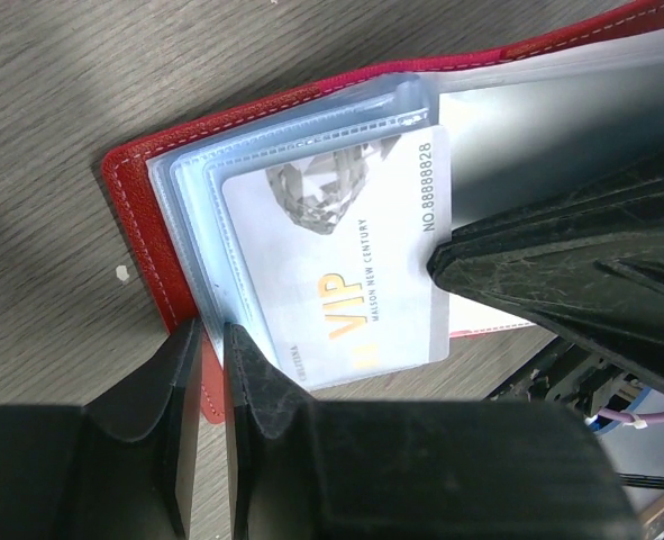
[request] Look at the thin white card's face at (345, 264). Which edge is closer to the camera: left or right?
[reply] Left.
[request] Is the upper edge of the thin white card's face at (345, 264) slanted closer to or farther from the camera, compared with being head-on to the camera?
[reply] Closer.
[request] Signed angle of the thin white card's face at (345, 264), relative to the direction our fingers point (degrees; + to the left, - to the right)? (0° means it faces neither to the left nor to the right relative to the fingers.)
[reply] 1
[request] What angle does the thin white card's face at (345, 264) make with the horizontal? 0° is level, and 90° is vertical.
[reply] 28°.
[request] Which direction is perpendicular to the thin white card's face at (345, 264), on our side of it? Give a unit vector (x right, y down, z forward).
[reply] [0.18, 0.59, -0.78]
